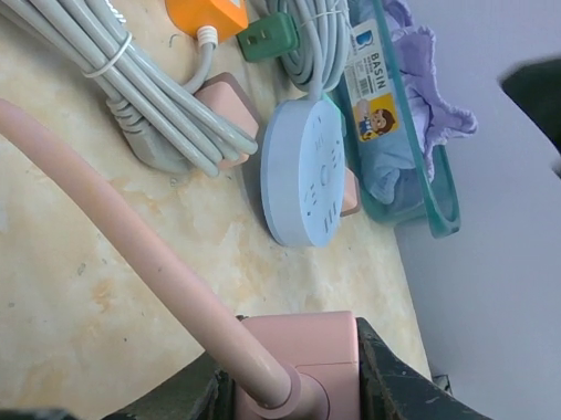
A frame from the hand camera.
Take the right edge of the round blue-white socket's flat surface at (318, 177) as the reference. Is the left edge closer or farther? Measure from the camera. Closer.
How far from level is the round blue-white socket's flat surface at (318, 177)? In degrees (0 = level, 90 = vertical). 19°.
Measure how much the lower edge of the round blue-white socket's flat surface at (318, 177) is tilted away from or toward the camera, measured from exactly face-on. Away by 4°.
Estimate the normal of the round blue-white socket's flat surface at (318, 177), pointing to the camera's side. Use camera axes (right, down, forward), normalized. x=0.92, y=0.04, z=-0.39
